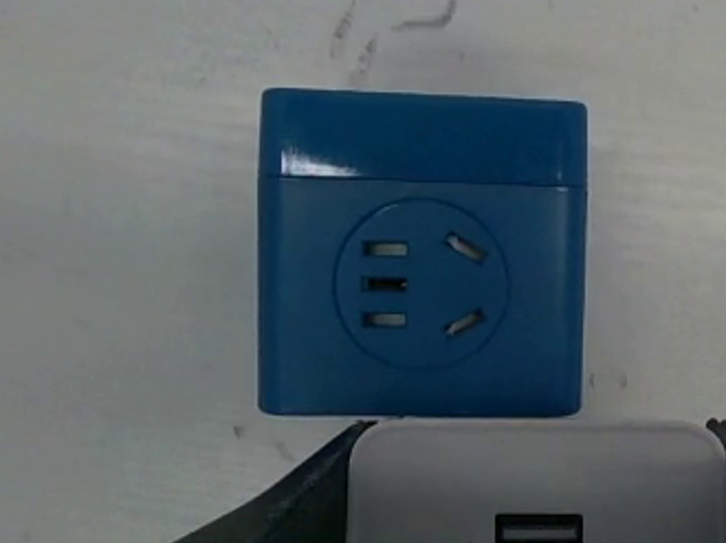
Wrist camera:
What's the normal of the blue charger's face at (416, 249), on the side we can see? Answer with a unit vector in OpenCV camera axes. [-0.16, 0.03, -0.99]
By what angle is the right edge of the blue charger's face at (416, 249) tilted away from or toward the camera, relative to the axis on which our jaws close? away by 5°
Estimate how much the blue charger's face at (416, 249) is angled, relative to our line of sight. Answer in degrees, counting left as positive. 6
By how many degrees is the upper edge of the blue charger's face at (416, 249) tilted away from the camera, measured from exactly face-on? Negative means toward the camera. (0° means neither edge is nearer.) 0
